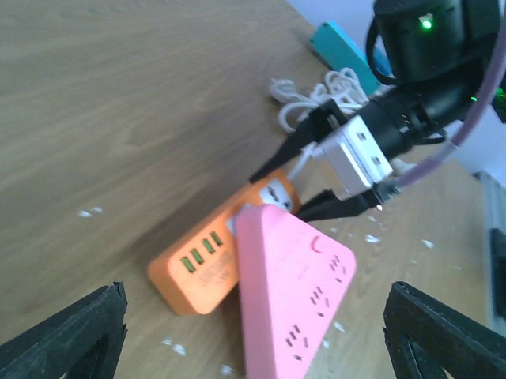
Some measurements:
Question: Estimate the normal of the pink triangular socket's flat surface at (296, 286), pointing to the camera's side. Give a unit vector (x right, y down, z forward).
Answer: x=0.68, y=-0.23, z=-0.70

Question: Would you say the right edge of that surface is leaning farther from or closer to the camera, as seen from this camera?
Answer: farther

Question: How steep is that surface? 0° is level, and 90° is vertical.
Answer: 20 degrees

